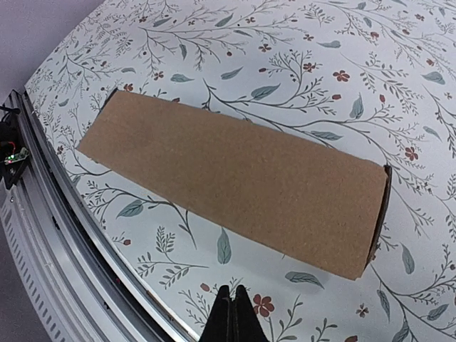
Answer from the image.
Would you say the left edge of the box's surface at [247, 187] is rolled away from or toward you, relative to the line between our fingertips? away
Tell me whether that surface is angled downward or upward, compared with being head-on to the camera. up
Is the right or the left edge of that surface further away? left
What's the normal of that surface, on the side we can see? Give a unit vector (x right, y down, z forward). (-0.23, -0.35, -0.91)
